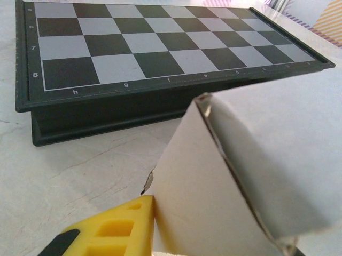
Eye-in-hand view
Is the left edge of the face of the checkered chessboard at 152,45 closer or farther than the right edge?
closer
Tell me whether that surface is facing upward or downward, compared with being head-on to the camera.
up
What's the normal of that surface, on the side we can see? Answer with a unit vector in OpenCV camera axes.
[0.19, -0.64, -0.74]
